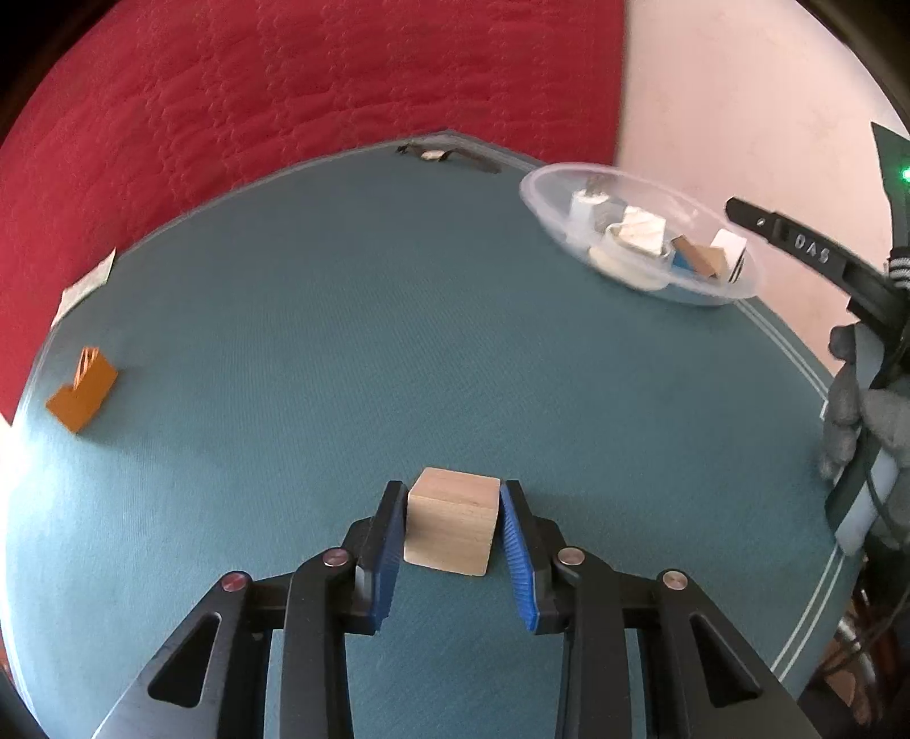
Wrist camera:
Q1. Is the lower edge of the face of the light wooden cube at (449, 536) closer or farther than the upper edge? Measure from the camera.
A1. farther

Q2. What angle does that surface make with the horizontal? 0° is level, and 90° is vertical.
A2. 51°

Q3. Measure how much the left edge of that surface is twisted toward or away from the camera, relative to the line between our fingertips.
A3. away by 10°

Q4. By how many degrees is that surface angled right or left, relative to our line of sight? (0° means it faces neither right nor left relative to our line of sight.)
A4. left by 14°

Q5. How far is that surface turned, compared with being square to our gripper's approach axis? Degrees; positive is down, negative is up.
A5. 0

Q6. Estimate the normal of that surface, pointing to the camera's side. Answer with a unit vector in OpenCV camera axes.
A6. [-0.18, 0.18, -0.97]

